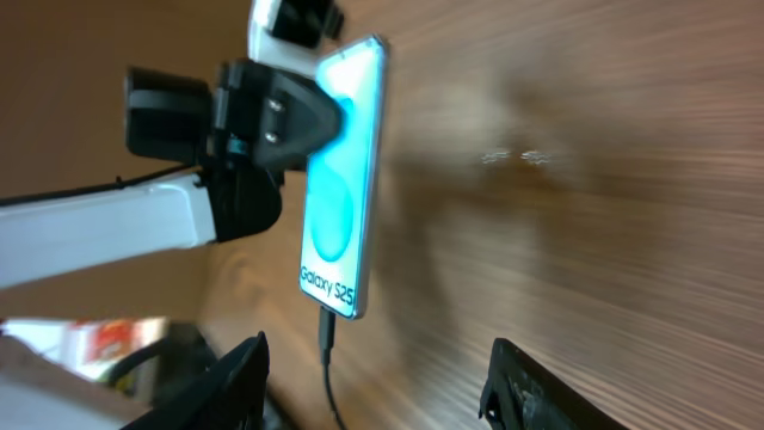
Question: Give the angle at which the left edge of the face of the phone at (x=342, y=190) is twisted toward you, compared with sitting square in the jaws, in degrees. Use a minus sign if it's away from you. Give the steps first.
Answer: Normal (right, down, forward): (-0.79, -0.03, -0.62)
Line between the fingertips: (1.00, 0.01, 0.00)
Result: -52

